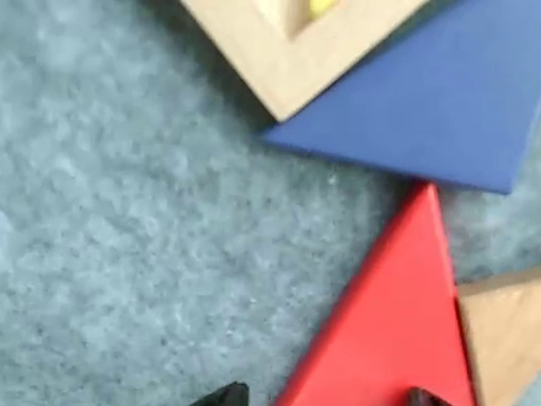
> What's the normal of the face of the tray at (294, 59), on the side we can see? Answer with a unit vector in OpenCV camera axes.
x=-0.07, y=0.32, z=-0.94
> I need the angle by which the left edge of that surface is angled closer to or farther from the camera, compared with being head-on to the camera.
2 deg farther
